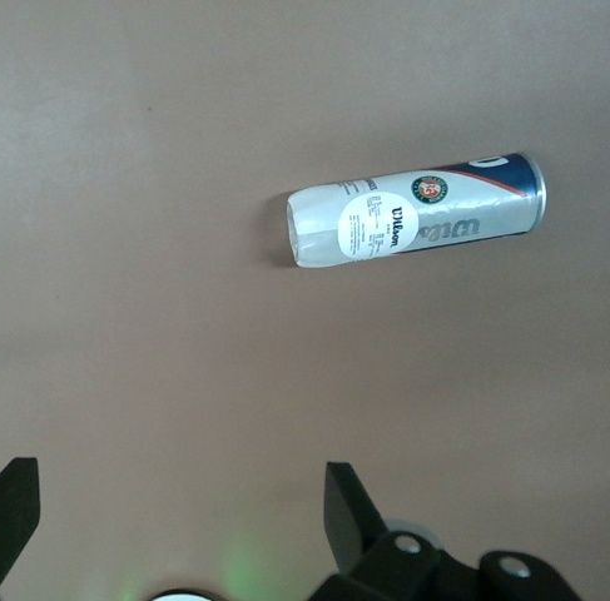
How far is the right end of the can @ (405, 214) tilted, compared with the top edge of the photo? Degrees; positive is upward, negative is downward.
10
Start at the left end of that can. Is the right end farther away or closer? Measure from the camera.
farther away
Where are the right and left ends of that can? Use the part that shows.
(545, 188) and (289, 235)
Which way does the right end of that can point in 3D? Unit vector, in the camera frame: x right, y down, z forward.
(0.98, -0.18, 0.13)
